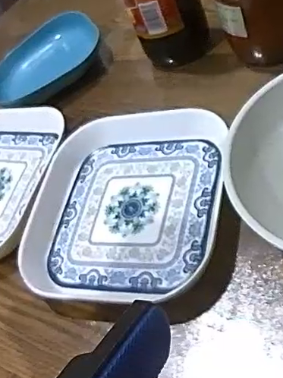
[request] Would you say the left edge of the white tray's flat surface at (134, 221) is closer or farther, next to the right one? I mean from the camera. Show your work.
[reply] Normal (right, down, forward): (-0.41, -0.58, -0.70)
Result: farther
